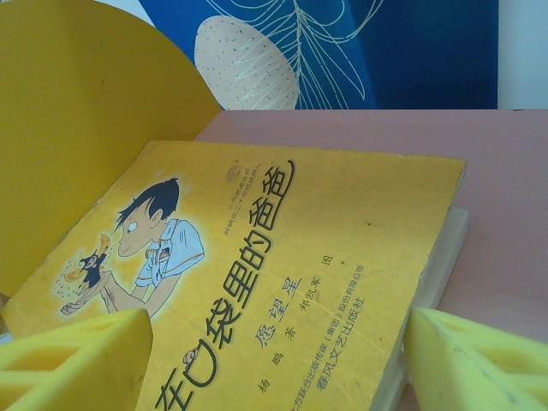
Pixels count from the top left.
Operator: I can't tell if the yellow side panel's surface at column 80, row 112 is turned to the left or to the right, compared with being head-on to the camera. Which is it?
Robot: to the right
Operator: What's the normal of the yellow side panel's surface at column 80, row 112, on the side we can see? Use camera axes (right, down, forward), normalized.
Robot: (0.73, 0.17, -0.66)
